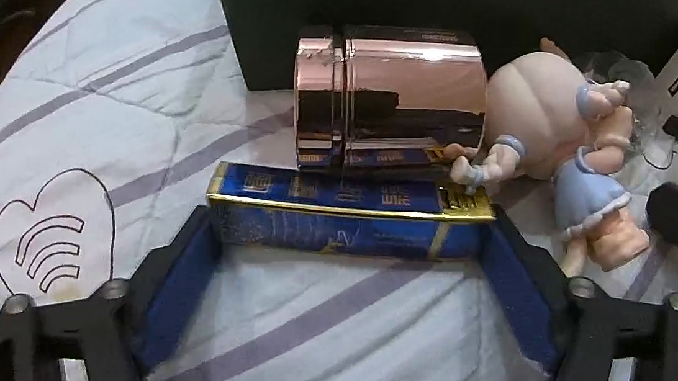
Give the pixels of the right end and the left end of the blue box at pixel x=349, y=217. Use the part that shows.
x=493, y=228 and x=206, y=196

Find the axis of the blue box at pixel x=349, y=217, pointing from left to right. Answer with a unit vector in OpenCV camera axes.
[0.99, 0.12, 0.00]

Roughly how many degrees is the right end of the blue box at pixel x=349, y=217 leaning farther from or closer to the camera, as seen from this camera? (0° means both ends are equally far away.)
farther from the camera by 2°

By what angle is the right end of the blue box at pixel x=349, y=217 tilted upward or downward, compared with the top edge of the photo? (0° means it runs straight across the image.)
downward by 7°

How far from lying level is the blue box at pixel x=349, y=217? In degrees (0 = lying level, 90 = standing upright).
3°

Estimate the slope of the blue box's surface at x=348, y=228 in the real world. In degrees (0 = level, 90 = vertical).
66°

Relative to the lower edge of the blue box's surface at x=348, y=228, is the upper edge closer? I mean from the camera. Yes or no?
yes

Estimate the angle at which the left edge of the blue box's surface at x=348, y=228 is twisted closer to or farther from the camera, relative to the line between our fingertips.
farther from the camera by 3°

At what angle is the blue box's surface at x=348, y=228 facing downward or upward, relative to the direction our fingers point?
downward by 13°

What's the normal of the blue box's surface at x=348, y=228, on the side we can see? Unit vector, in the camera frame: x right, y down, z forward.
[-0.06, 0.65, -0.75]

